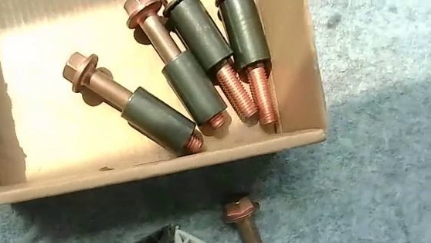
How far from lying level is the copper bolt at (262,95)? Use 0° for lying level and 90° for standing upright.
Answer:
1°
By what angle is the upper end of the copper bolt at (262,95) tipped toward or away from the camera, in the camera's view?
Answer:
8° away
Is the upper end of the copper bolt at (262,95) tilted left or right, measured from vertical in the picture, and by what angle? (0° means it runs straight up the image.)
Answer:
18° left
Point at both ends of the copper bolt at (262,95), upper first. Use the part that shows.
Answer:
(252,65) and (272,124)
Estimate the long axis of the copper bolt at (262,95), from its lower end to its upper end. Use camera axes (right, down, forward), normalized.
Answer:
x=-0.32, y=-0.94, z=0.11
